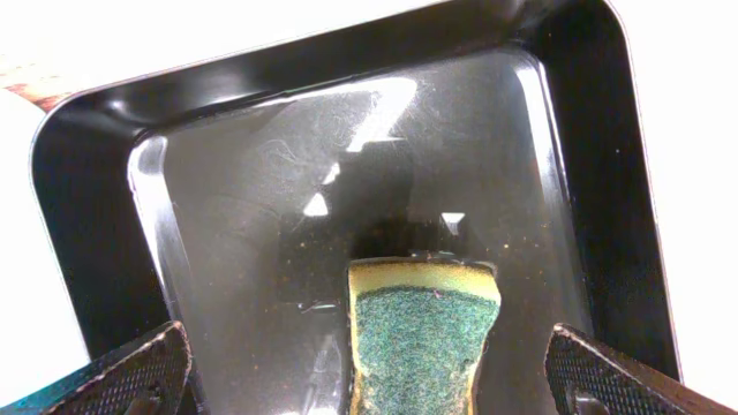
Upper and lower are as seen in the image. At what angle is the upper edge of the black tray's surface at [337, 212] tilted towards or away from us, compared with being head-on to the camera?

Towards us by 7°.

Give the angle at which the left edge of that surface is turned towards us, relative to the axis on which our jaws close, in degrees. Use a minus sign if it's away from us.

0

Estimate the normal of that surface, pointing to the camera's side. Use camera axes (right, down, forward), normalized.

x=0.00, y=0.11, z=-0.99

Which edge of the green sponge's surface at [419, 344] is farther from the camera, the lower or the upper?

The lower edge.

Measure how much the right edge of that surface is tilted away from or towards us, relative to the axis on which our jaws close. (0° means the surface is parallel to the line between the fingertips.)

Towards us by 2°.

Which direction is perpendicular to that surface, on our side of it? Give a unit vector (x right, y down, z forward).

x=-0.03, y=0.11, z=-0.99

